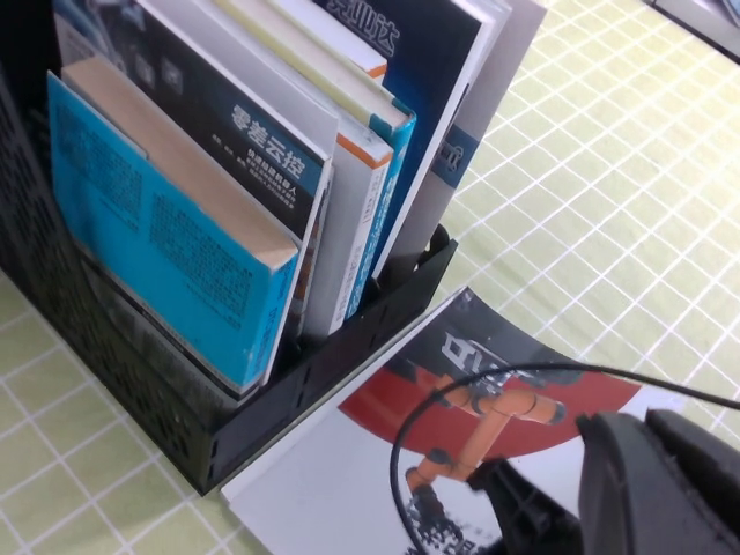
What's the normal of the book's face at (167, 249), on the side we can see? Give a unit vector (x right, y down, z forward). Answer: (-0.63, 0.44, -0.64)
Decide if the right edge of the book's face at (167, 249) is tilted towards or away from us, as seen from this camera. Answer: towards us
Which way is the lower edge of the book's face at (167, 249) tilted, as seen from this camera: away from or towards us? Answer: away from us
